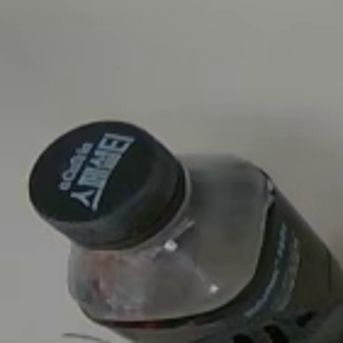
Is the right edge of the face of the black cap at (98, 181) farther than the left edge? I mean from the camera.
no
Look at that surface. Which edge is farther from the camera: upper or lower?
upper
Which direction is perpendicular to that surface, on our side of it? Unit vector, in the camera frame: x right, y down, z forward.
[-0.44, -0.49, -0.75]
